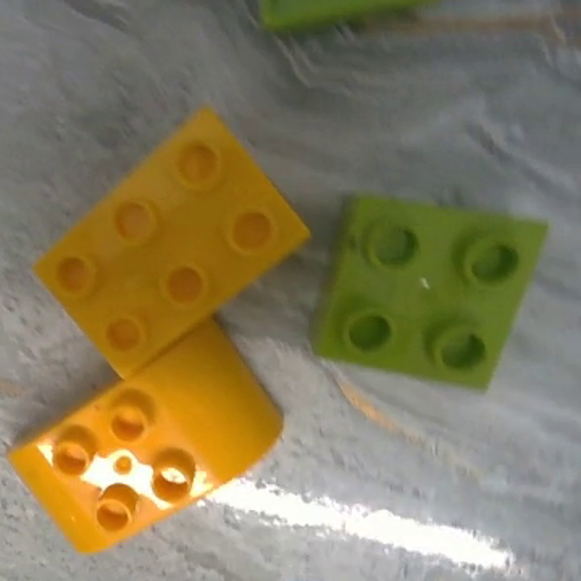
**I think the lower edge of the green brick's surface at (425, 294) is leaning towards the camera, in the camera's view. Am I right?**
no

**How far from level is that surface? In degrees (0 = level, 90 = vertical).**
1 deg

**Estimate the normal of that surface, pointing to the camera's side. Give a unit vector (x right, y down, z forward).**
[0.07, 0.16, -0.98]

